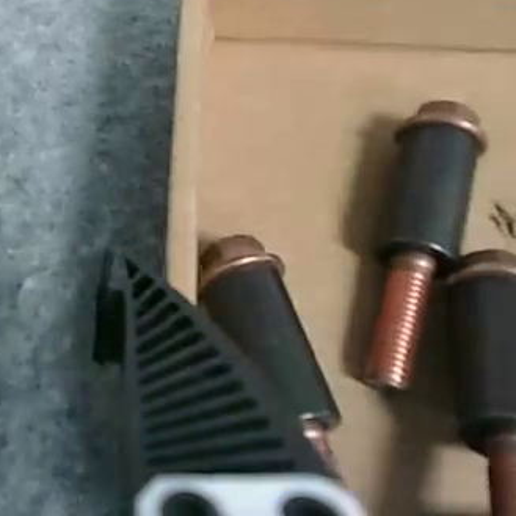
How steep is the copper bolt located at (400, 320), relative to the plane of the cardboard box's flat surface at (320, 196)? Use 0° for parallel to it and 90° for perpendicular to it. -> 5°
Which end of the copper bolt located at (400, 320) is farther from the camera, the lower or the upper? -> Upper
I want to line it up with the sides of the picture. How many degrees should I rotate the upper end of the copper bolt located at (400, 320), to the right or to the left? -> Turn it 14° left
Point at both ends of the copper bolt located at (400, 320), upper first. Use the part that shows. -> (417, 251) and (382, 390)
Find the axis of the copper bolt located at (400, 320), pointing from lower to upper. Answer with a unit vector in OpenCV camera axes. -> x=0.31, y=-0.88, z=0.36
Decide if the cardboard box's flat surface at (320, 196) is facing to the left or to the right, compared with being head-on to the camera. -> Right
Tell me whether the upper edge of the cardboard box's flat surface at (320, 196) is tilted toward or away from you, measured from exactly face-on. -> Away
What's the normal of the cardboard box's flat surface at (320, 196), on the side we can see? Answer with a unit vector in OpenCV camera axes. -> x=0.16, y=-0.42, z=-0.89
